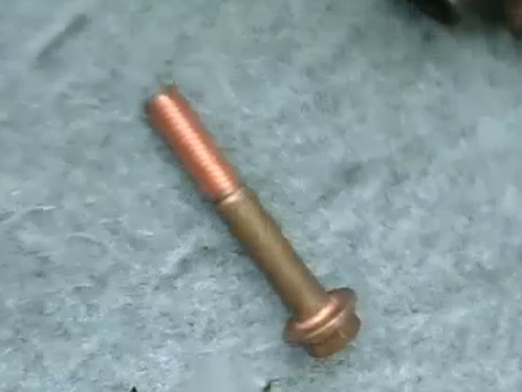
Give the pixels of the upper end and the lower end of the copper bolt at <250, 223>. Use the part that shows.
<156, 94> and <342, 348>
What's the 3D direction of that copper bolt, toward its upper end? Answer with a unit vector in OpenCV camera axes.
x=-0.58, y=-0.79, z=-0.17
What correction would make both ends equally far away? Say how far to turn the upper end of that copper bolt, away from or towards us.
Turn it 12 degrees away from us.
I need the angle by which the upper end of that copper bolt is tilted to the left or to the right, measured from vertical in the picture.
36 degrees to the left.
